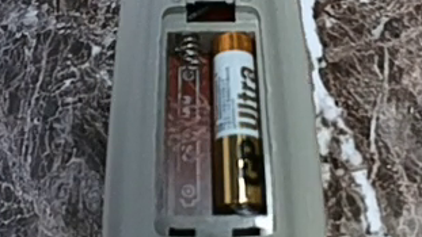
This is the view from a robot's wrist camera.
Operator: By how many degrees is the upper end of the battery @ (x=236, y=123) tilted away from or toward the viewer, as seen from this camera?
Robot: away by 26°
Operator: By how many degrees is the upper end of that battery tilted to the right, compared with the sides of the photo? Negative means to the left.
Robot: -1
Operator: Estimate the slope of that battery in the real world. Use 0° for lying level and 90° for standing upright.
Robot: 11°
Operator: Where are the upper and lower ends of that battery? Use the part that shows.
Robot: (x=234, y=32) and (x=238, y=214)
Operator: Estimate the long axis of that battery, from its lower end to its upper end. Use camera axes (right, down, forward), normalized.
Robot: [0.00, -0.90, 0.44]
